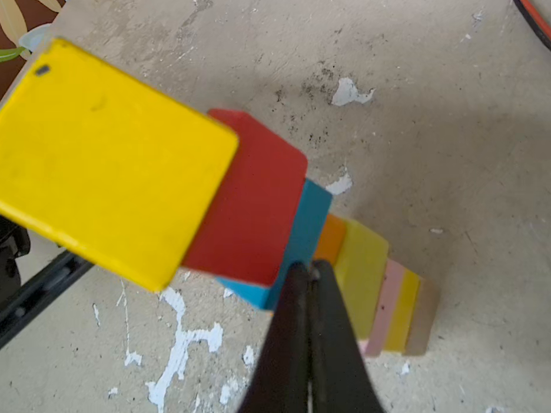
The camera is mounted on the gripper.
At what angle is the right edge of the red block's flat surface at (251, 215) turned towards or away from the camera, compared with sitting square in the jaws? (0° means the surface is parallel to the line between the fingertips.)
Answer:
away from the camera by 46 deg
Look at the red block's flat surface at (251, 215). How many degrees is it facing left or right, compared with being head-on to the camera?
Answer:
right by 40 deg
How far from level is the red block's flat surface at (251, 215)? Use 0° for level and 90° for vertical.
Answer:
81 deg
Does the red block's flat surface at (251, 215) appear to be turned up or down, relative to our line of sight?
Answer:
down
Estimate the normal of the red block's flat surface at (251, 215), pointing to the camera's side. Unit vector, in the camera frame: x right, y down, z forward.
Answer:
x=0.67, y=0.19, z=-0.72
